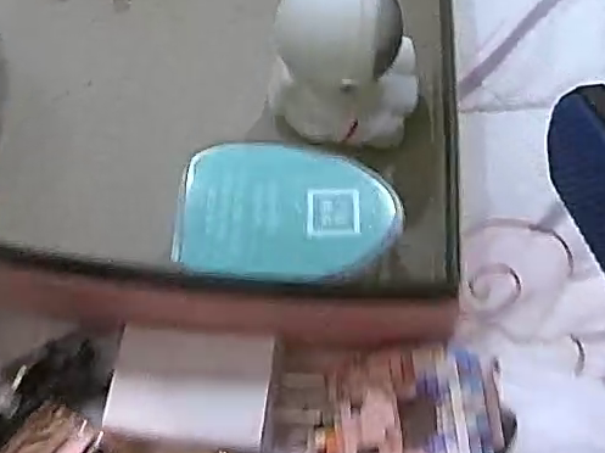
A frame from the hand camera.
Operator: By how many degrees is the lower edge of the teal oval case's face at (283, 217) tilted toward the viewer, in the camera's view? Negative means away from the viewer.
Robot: 27
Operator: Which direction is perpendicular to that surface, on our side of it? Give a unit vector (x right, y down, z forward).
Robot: x=0.01, y=-0.44, z=-0.90
